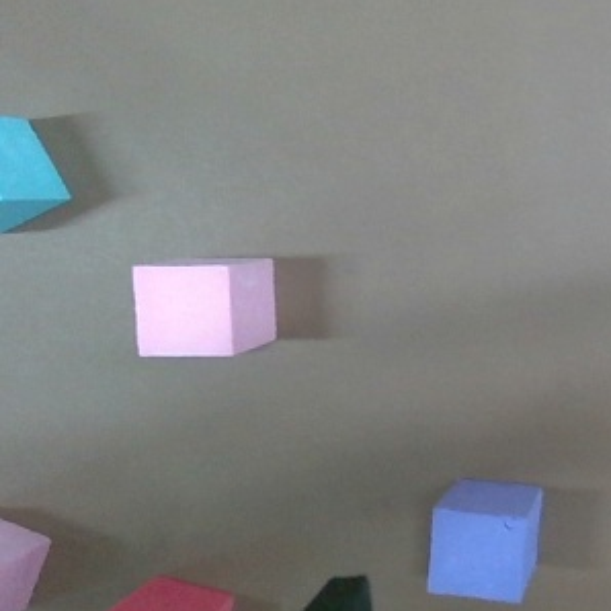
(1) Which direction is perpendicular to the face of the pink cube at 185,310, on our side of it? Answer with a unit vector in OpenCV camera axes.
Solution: x=-0.41, y=0.14, z=-0.90
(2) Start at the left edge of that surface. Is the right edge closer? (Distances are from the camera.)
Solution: Yes
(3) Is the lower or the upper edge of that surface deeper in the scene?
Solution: Lower
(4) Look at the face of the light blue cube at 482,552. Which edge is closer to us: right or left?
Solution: Right
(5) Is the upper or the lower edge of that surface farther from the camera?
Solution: Lower
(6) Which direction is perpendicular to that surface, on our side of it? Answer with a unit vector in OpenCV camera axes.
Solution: x=-0.44, y=0.10, z=-0.89
